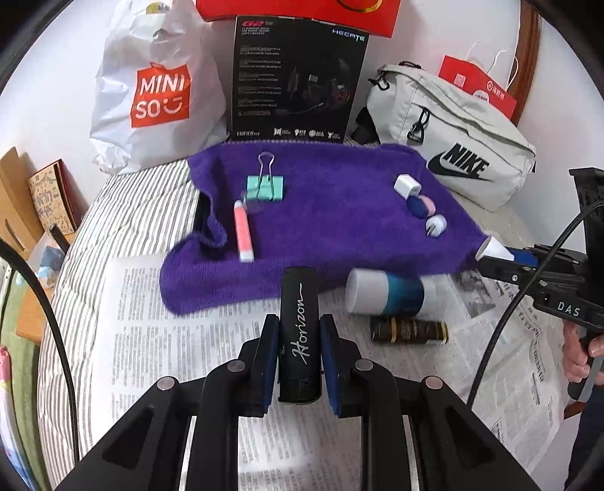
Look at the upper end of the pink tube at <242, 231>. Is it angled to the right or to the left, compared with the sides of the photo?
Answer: left
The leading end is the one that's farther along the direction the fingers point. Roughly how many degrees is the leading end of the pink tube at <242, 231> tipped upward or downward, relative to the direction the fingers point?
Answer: up by 38°
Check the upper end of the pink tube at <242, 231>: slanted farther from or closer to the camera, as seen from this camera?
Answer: farther
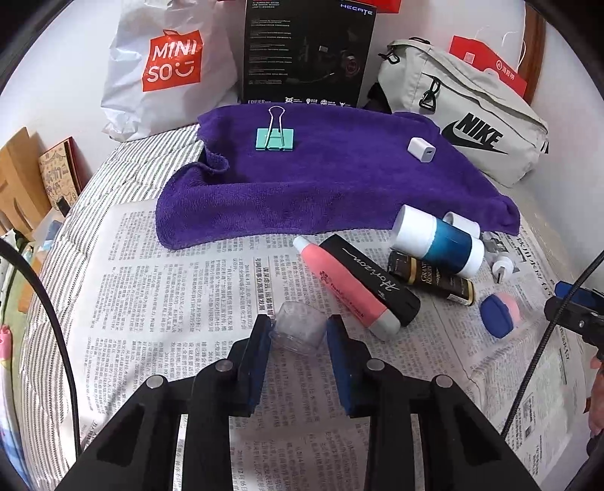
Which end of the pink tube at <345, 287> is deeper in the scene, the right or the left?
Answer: left
